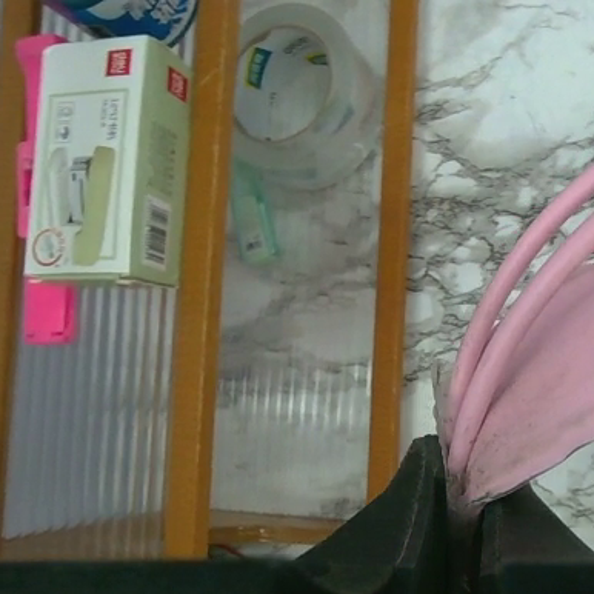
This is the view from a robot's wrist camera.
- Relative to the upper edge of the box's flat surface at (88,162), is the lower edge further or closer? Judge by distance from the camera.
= closer
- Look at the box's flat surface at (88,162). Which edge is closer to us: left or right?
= right
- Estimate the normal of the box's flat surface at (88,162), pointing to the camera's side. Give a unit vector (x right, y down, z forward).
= [-0.45, -0.19, -0.87]
